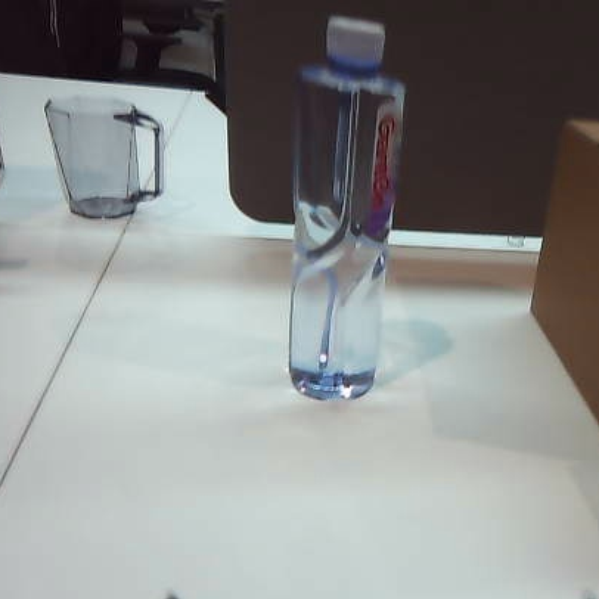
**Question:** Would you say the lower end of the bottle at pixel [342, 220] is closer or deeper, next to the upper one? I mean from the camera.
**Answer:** Deeper.

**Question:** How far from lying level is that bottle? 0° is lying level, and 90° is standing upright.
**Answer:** 89°.

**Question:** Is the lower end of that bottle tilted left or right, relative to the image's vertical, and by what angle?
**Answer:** 4° left.

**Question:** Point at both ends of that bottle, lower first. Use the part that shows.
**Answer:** [328, 400] and [357, 19]

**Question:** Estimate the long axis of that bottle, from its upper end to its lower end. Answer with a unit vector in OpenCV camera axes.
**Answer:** (-0.05, 0.89, 0.46)

